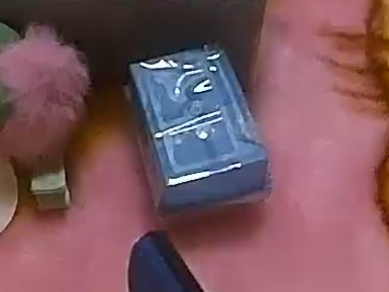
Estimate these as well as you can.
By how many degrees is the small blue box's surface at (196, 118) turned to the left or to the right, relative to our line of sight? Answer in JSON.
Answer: {"direction": "right", "degrees": 2}
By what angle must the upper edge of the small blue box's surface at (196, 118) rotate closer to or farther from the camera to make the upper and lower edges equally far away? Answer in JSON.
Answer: {"turn": "closer", "degrees": 34}
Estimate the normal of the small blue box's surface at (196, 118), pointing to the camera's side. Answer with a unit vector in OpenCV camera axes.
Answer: [0.04, -0.52, -0.86]
